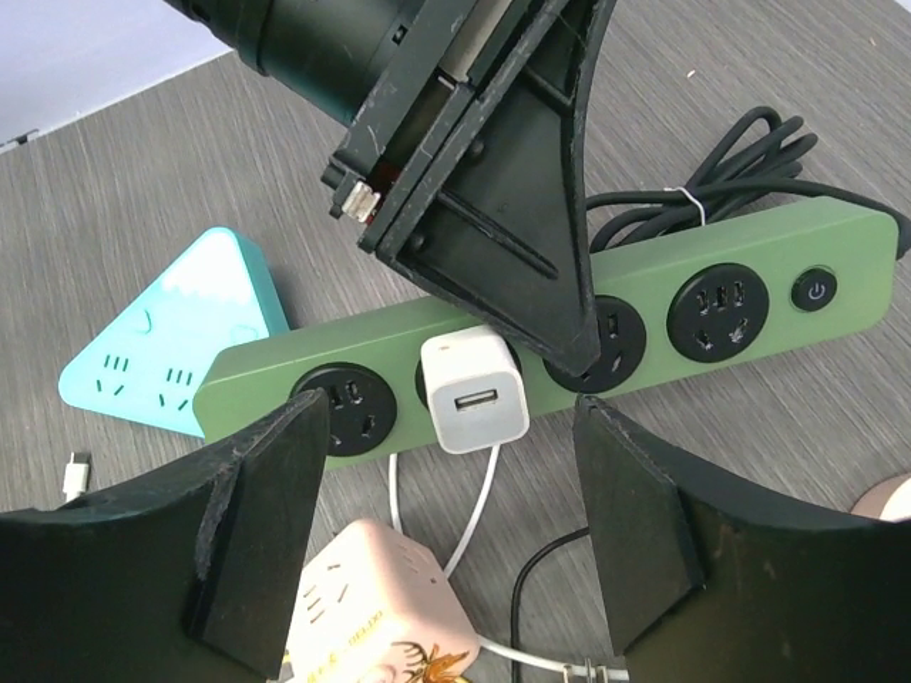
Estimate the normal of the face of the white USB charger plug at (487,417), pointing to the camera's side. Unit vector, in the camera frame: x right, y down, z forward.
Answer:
[0.07, 0.41, -0.91]
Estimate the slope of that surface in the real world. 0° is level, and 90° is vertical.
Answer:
48 degrees
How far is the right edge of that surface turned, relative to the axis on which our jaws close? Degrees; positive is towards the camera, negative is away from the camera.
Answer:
-4
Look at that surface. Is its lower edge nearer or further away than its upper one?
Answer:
further away
